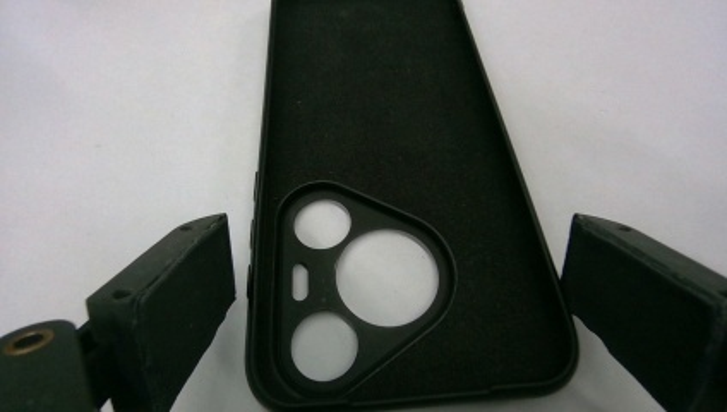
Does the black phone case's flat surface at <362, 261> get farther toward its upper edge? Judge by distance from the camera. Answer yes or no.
yes

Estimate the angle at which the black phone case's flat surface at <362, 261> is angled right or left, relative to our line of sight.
left by 2°

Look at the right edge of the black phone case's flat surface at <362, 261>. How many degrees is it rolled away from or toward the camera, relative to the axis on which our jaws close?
toward by 2°

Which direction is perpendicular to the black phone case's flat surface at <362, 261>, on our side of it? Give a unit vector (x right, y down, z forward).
(-0.03, -0.47, -0.88)

